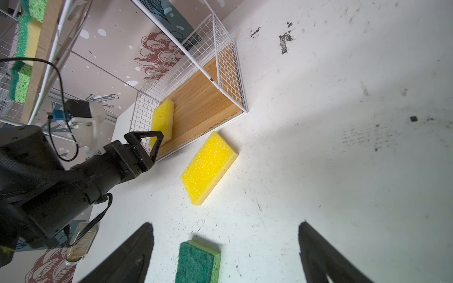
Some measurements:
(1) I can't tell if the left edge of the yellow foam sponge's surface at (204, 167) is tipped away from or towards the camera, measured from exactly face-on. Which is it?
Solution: away
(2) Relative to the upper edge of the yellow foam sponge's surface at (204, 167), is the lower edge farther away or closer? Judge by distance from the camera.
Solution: closer
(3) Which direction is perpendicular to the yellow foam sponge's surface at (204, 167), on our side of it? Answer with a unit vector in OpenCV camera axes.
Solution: [-0.59, -0.31, -0.75]
